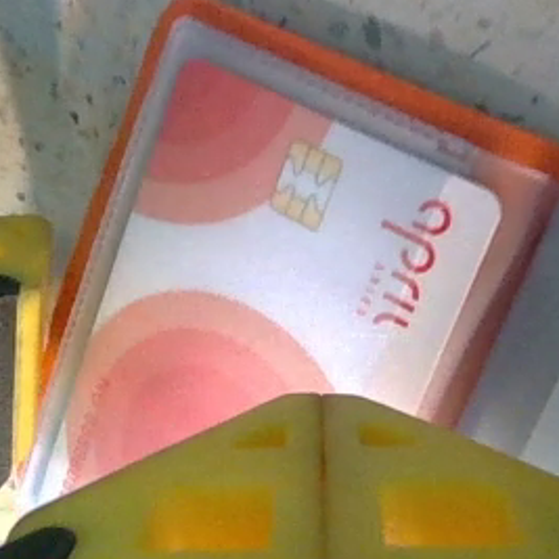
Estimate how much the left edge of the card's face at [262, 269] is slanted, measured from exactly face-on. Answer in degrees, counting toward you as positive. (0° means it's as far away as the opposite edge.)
-32

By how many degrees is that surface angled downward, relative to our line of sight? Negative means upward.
13

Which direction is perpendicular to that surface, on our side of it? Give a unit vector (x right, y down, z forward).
x=-0.51, y=0.20, z=-0.84

